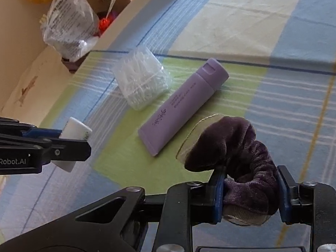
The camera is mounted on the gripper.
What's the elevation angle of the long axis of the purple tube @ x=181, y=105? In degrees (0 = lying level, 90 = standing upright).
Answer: 8°
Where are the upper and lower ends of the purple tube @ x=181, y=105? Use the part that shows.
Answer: x=221, y=65 and x=143, y=146
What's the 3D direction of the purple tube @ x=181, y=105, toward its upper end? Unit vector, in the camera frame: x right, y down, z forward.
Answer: x=0.68, y=-0.71, z=-0.15
